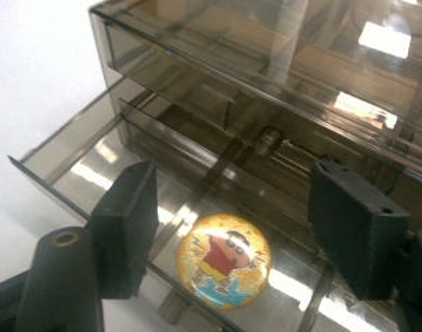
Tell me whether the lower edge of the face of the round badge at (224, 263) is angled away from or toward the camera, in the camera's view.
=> Toward.
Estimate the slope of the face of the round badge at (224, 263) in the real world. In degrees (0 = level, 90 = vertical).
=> 2°.
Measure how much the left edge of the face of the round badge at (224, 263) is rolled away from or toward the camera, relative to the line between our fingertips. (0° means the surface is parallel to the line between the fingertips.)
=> Toward by 2°.
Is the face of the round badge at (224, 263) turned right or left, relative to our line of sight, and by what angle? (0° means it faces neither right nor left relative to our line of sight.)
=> Right by 5°.
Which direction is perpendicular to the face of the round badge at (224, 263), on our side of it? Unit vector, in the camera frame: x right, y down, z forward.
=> [0.05, -0.60, -0.80]
